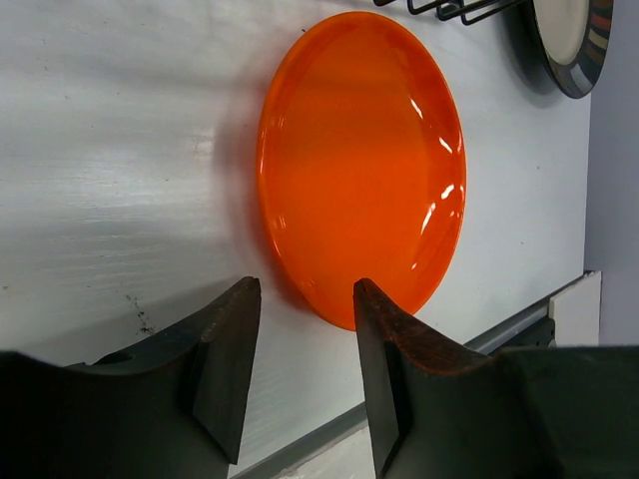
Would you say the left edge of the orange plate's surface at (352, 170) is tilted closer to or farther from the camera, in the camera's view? closer
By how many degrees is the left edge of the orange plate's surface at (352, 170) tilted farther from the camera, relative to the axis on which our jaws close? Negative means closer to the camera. -40
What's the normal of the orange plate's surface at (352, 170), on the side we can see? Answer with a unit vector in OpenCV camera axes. x=0.63, y=0.09, z=-0.77
